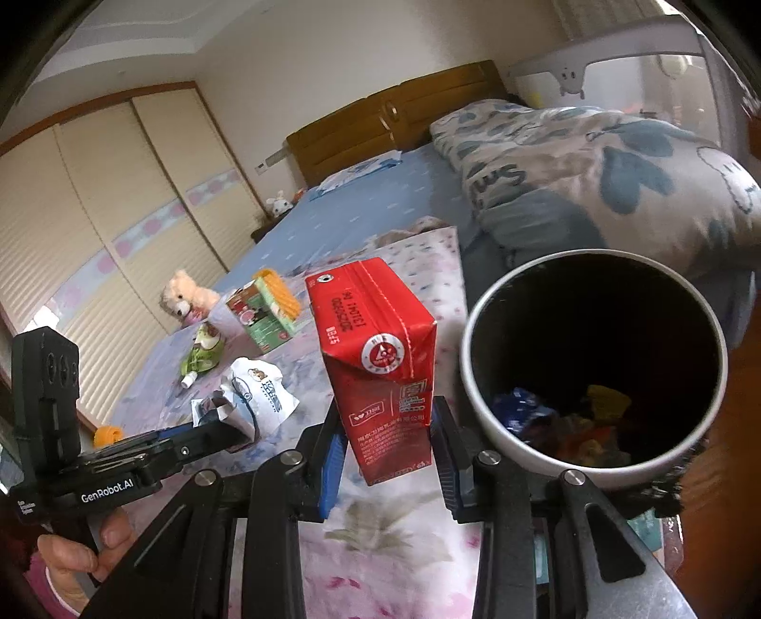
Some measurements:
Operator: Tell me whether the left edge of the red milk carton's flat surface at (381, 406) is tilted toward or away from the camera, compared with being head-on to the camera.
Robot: toward the camera
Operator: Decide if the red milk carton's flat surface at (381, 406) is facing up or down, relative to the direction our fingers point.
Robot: down
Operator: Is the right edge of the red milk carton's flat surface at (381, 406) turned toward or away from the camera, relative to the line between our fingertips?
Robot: away from the camera
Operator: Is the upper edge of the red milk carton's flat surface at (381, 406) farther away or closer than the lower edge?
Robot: closer
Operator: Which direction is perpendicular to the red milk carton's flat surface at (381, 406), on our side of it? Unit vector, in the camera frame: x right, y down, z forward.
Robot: (0.21, 0.52, -0.83)
